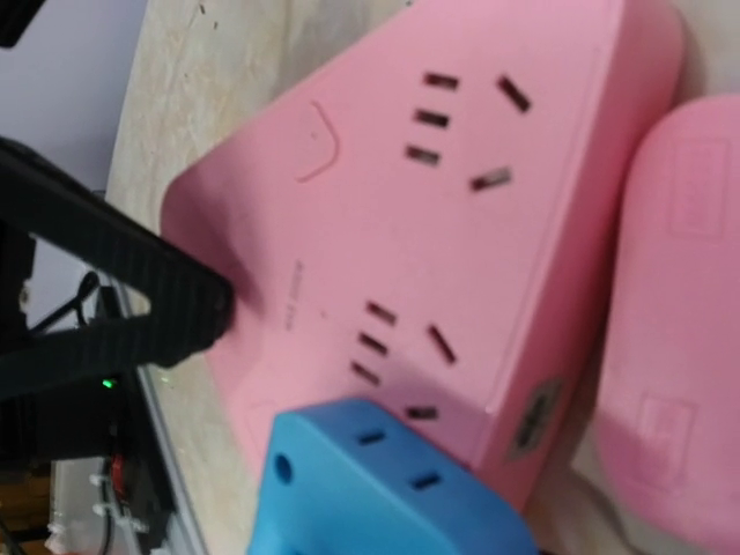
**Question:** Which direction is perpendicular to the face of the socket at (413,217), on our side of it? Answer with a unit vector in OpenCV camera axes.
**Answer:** [-0.68, 0.04, -0.73]

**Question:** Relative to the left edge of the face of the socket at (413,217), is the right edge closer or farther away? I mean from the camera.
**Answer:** closer

